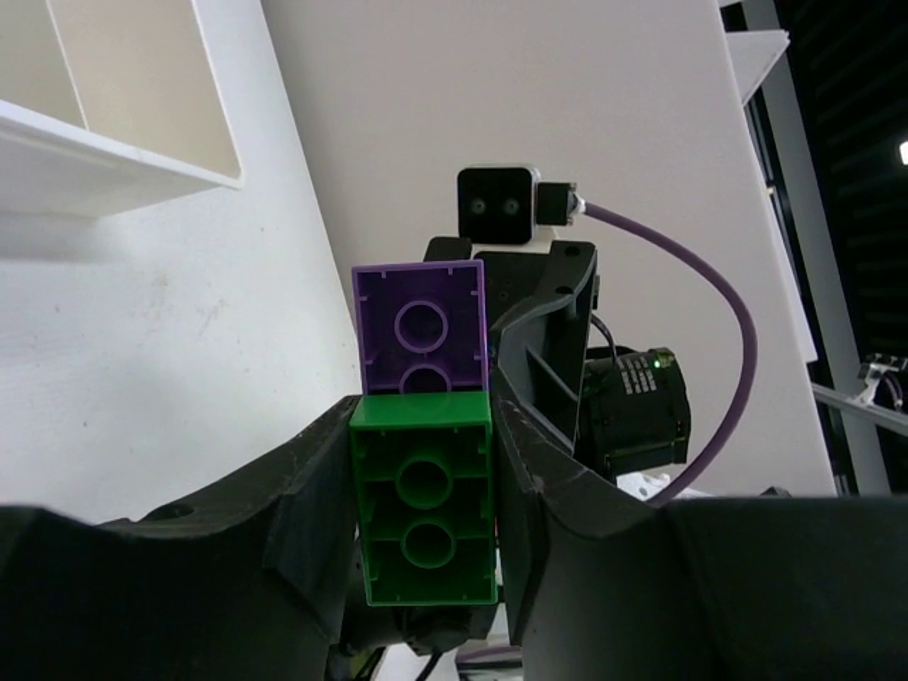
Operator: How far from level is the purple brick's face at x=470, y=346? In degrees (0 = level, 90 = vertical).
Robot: 86°
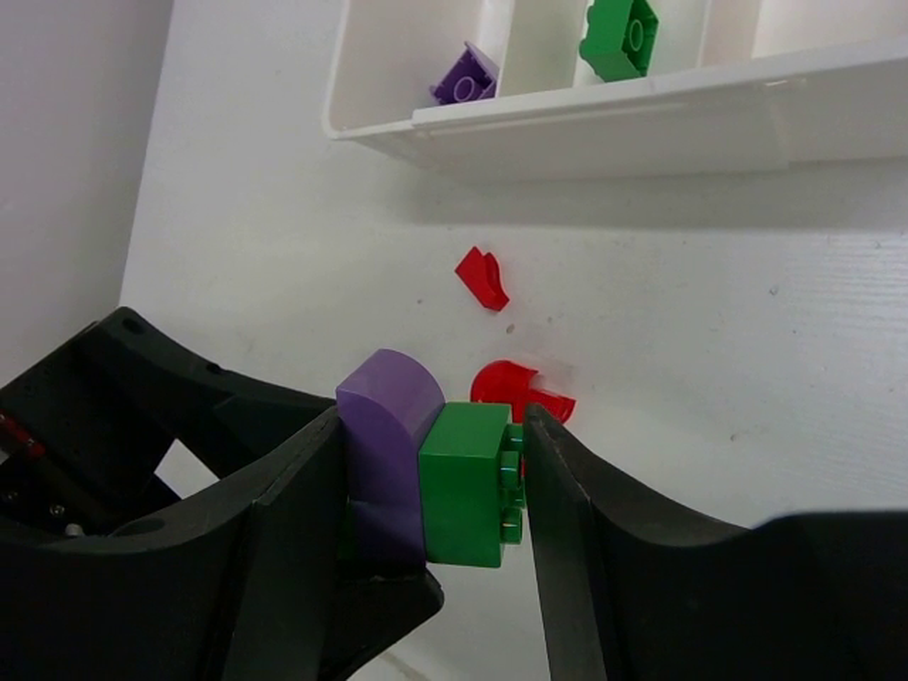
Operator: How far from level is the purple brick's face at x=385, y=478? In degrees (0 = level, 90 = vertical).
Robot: 33°
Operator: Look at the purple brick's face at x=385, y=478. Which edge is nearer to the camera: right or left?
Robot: right
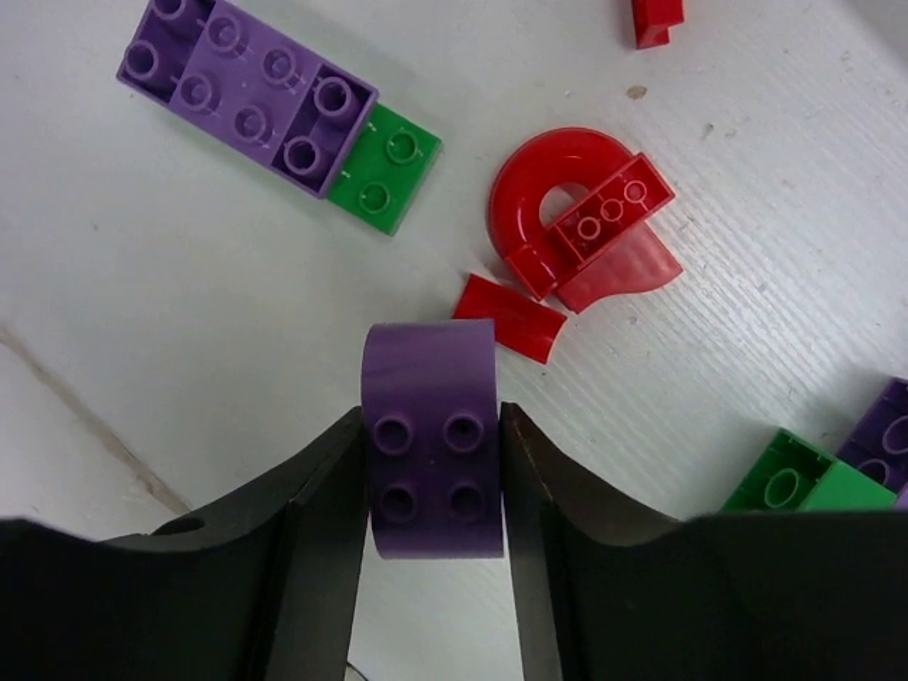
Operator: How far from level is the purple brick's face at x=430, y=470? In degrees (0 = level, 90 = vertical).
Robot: 6°
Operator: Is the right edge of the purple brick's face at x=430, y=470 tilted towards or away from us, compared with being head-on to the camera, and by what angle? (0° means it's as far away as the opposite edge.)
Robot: 6° towards
